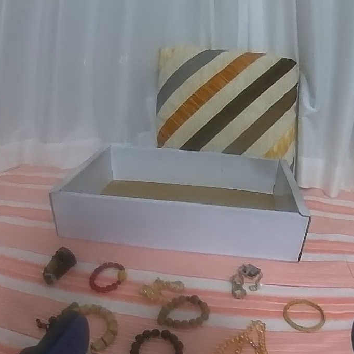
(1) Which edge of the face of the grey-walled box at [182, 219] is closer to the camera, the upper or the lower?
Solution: the upper edge
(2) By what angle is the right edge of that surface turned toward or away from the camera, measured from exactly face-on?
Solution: toward the camera by 9°
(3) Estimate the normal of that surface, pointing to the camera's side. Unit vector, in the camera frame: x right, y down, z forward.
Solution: x=-0.16, y=0.37, z=-0.92
